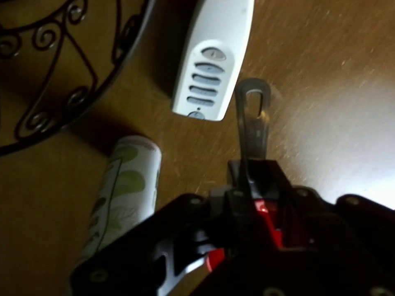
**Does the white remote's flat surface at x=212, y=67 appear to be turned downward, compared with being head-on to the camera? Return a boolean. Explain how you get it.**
Normal (right, down, forward): (-0.06, 0.68, -0.73)
Result: true

